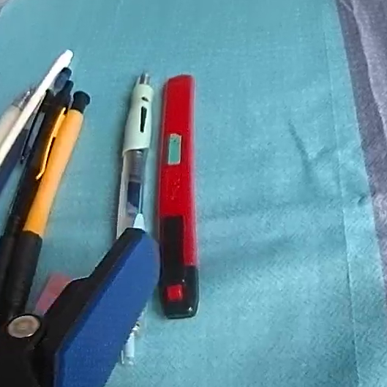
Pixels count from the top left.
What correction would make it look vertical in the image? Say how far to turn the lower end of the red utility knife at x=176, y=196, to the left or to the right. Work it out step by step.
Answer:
Ends: lower x=182, y=318; upper x=177, y=73
Result: Turn it 1 degree to the left.
